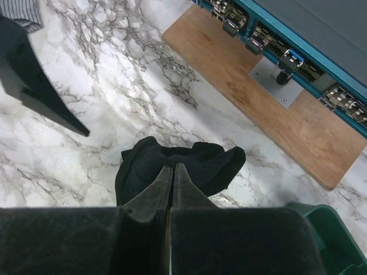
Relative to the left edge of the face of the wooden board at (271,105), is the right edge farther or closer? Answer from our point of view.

Farther.

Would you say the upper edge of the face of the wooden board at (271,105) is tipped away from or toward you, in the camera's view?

Away from me.

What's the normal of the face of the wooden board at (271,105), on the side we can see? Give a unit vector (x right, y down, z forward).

(0.07, -0.09, -0.99)

